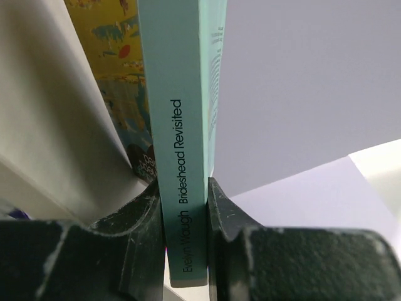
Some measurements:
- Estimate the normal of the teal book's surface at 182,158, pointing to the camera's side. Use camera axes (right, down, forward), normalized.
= [0.04, 0.44, -0.90]
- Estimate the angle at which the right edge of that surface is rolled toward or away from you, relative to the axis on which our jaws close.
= away by 3 degrees
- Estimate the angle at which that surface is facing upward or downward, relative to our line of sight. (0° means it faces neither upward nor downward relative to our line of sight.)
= down by 28 degrees
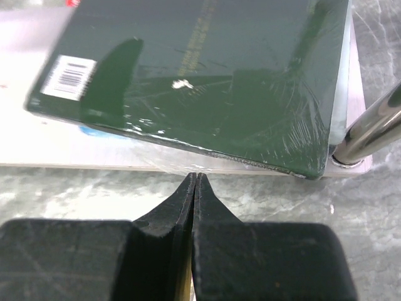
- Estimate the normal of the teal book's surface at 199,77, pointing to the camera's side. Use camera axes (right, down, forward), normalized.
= [-0.14, -0.31, -0.94]
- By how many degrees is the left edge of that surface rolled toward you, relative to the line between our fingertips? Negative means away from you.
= -6
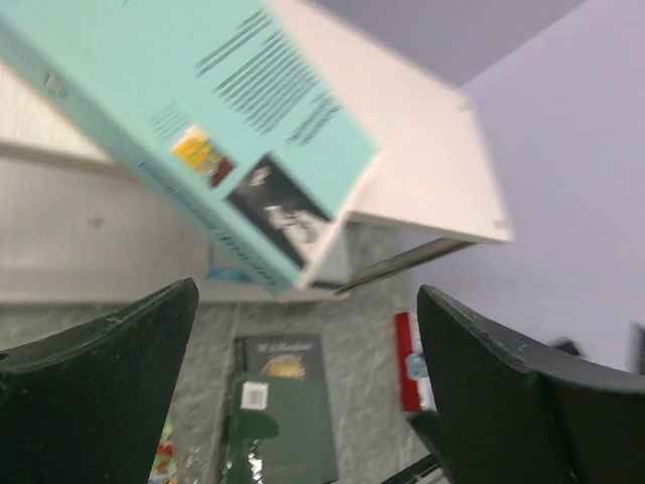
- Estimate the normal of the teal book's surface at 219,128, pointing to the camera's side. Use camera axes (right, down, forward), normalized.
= [0.62, -0.27, -0.73]
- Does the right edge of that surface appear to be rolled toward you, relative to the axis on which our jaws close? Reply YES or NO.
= NO
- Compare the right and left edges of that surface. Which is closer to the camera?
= left
